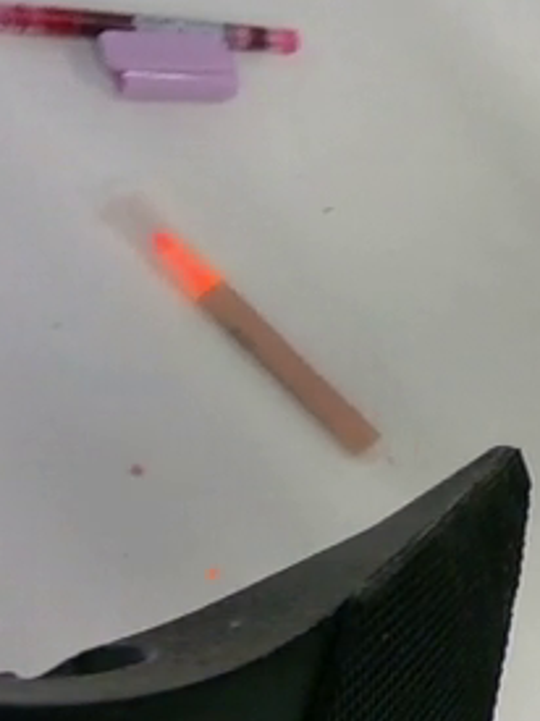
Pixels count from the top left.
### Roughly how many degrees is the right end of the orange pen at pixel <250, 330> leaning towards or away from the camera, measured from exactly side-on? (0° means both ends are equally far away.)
6 degrees towards

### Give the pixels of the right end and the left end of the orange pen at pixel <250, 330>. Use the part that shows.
<371, 446> and <118, 203>

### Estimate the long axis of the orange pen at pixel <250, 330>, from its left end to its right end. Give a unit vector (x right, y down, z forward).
x=0.69, y=0.72, z=-0.07

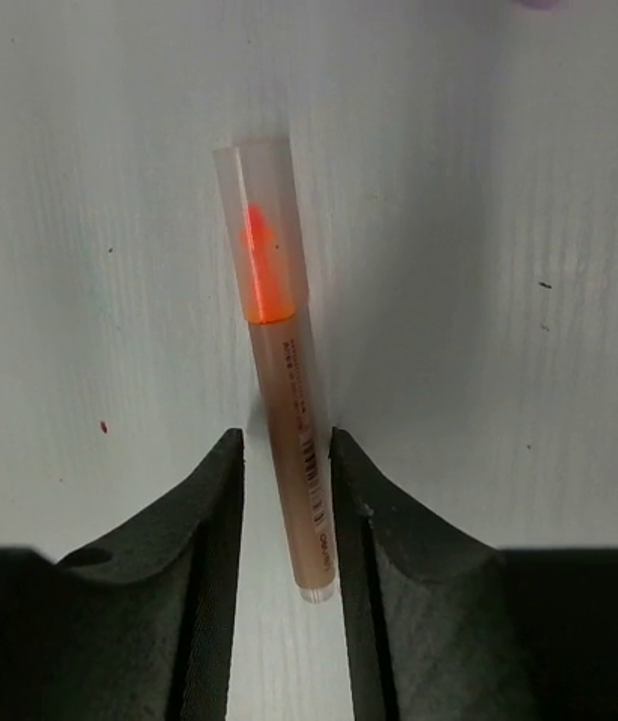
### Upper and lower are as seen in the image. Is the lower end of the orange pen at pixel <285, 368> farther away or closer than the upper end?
farther away

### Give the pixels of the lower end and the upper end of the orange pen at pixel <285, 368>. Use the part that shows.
<324, 600> and <246, 138>

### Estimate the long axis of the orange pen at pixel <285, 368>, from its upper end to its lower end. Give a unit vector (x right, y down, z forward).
x=0.15, y=0.95, z=0.28

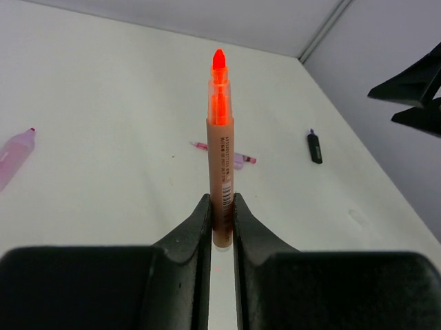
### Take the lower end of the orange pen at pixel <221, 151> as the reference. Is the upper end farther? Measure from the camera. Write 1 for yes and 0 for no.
0

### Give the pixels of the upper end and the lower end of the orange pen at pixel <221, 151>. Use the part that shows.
<219, 49> and <223, 250>

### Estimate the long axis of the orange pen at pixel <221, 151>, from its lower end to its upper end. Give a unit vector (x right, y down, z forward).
x=-0.02, y=-0.84, z=-0.55

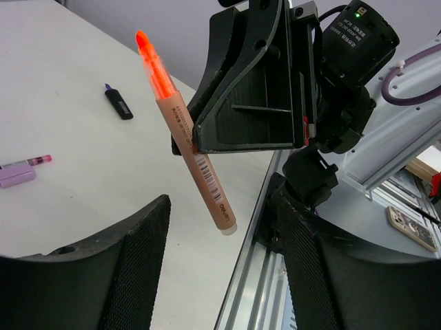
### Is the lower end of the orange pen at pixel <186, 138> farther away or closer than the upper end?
farther away

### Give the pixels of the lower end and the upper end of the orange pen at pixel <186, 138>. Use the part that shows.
<229, 234> and <137, 31>

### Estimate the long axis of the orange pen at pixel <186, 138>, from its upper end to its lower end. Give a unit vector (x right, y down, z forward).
x=0.35, y=0.84, z=0.42

